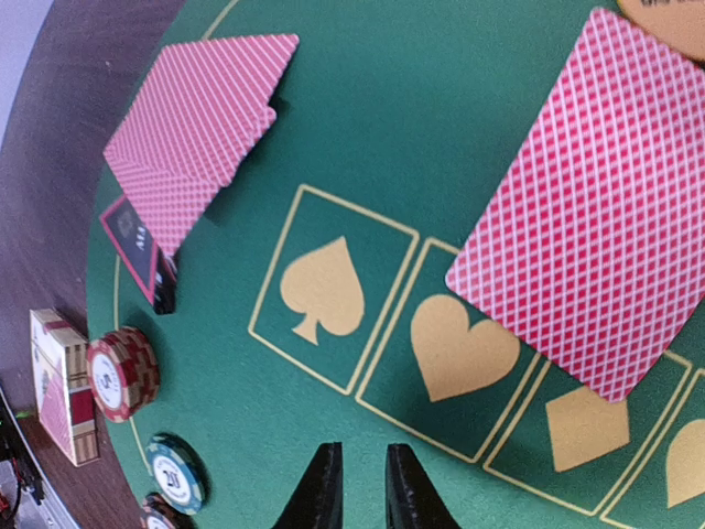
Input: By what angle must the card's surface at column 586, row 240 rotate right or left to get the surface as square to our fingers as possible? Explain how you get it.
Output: Normal (right, down, forward): (-0.48, 0.13, -0.87)
Fingers: (0.02, -0.41, 0.91)
Result: turn it 28 deg right
